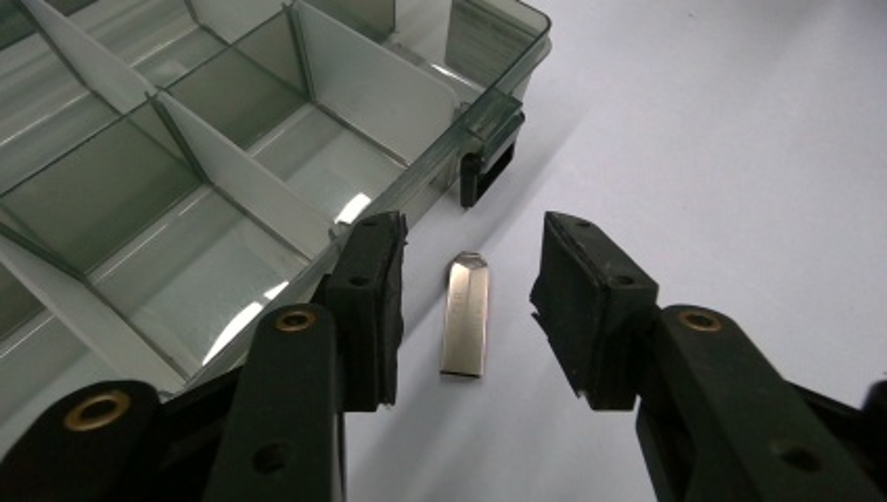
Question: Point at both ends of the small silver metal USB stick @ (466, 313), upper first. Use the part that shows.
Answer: (471, 252) and (461, 375)

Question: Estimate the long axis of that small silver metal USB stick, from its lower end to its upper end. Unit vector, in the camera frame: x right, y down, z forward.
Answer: [0.10, -0.89, 0.45]

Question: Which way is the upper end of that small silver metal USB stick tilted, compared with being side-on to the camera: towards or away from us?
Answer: away from us

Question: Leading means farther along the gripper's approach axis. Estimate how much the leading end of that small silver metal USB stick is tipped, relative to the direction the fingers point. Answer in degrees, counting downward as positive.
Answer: -46

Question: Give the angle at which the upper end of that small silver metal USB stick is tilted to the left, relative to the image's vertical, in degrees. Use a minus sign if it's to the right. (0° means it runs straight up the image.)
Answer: -5

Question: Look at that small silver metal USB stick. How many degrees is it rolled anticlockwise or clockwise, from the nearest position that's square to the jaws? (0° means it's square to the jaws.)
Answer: clockwise by 8 deg

